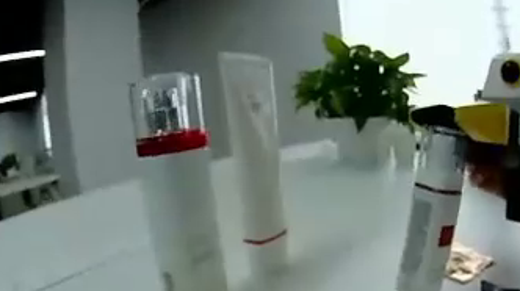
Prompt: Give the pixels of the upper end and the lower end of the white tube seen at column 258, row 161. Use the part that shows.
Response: column 244, row 49 and column 272, row 273

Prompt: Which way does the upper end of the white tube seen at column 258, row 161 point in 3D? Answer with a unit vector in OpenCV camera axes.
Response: x=-0.12, y=-0.99, z=-0.03

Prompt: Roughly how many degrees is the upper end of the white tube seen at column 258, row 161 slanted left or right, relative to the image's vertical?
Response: Left by 7 degrees

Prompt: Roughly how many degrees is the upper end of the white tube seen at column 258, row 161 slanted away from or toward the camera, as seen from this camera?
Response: Toward the camera by 5 degrees

